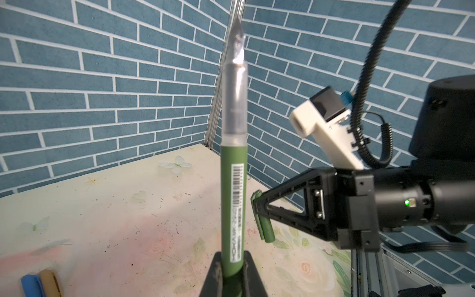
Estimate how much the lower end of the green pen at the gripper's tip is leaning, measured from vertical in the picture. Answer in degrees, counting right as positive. -2
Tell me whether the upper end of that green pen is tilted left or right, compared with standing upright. left
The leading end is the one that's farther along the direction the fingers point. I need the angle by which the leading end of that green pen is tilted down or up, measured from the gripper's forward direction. 74 degrees up
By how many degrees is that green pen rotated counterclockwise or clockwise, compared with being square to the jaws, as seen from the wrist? 2 degrees clockwise
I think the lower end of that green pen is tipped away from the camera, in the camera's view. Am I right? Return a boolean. true
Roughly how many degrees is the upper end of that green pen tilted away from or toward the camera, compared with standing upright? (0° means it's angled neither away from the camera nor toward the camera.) 17 degrees away from the camera
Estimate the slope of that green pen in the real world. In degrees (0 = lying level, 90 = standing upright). 66 degrees
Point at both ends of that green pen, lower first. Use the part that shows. (230, 279) and (238, 20)
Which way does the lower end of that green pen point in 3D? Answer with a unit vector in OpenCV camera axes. [-0.03, 0.99, 0.12]
